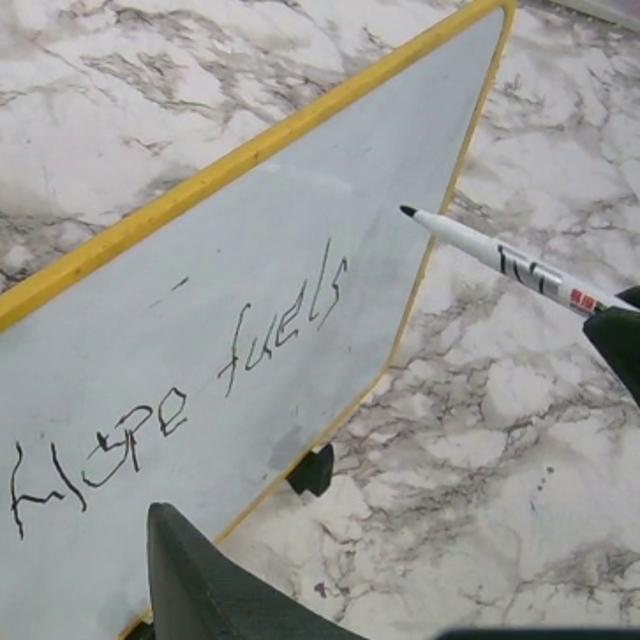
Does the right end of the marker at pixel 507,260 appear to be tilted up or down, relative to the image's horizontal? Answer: down
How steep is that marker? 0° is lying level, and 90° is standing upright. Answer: 30°
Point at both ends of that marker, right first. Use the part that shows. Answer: 627,321 and 401,206
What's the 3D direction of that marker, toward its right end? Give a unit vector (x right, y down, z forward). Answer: x=0.80, y=0.53, z=-0.28
